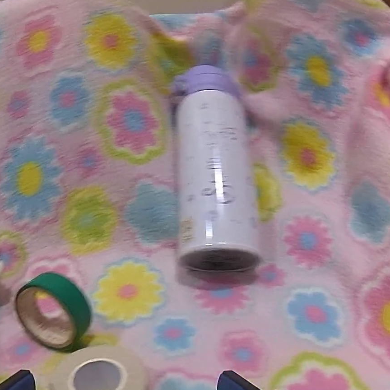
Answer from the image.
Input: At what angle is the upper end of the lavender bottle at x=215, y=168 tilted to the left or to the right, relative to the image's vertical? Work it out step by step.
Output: Ends: upper x=199, y=65; lower x=225, y=273
Result: left by 7 deg
